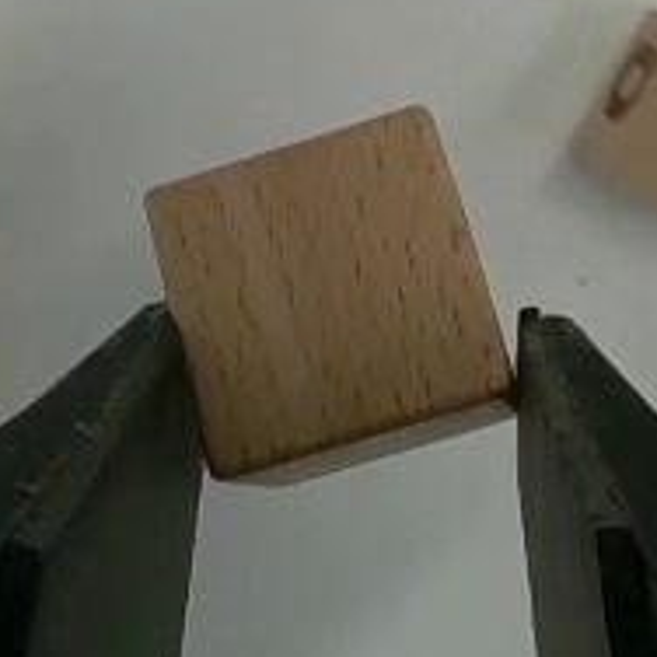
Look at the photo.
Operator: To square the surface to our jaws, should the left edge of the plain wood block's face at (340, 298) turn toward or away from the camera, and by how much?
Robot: turn it 1° toward the camera
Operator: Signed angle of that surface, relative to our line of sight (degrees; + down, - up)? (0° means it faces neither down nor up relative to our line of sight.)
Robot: -1
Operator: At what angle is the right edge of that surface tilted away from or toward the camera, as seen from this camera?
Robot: 4° toward the camera
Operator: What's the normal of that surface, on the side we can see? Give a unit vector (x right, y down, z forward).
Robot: (-0.07, 0.01, -1.00)
